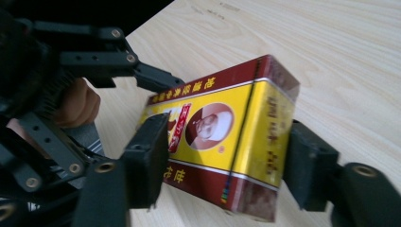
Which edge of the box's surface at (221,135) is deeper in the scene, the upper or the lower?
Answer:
the upper edge
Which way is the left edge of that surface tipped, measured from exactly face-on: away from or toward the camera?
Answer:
away from the camera
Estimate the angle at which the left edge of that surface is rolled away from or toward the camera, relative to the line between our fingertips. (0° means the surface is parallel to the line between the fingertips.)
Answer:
away from the camera by 44°
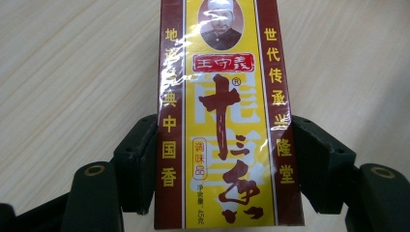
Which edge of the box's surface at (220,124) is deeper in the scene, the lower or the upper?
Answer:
the upper edge
